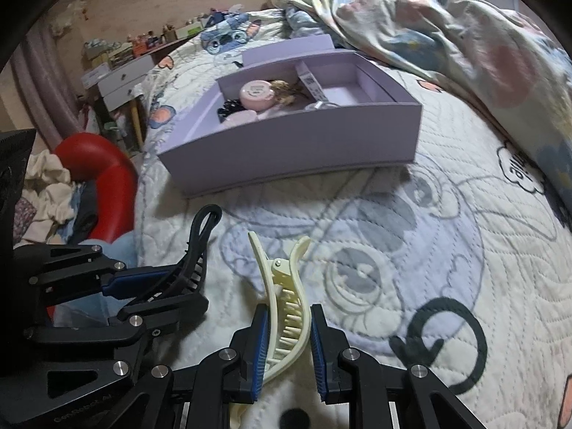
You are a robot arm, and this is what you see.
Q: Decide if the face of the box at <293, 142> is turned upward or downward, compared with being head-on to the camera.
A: downward
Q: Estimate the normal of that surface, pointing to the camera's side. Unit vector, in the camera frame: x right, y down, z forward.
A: x=-0.01, y=0.76, z=-0.66
